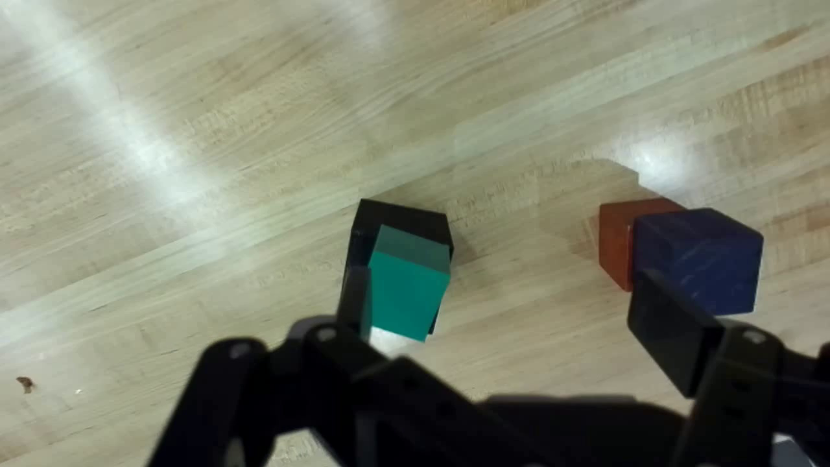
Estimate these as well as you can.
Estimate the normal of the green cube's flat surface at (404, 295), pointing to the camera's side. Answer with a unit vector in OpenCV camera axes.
(-0.03, 0.35, -0.94)
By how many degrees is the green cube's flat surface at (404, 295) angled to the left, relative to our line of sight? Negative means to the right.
3
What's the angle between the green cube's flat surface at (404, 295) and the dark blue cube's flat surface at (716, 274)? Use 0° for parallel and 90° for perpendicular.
2°.
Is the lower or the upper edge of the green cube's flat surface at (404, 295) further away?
Lower.
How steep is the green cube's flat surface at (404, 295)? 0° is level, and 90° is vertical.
1°.
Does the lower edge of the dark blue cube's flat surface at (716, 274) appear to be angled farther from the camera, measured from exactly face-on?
Yep.
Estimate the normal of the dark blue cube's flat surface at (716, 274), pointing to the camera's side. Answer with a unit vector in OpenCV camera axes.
(0.01, 0.34, -0.94)
